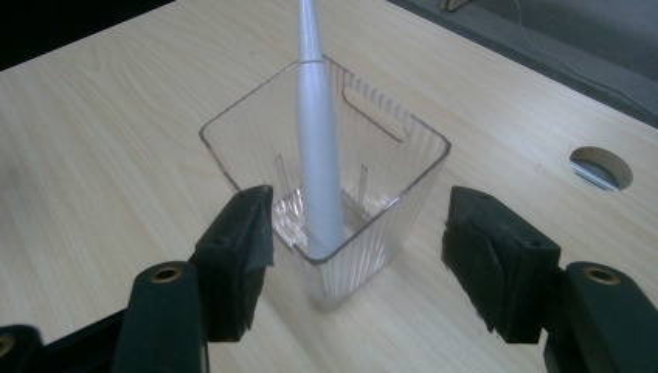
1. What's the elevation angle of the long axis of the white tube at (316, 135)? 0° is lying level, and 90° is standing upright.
40°.
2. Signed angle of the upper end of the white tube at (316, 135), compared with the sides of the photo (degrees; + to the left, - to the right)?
4
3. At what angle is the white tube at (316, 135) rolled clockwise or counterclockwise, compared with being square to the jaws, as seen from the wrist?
5° CCW.
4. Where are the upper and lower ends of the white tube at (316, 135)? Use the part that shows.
(306, 0) and (326, 257)
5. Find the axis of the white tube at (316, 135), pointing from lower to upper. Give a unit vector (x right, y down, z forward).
[-0.07, -0.99, -0.10]
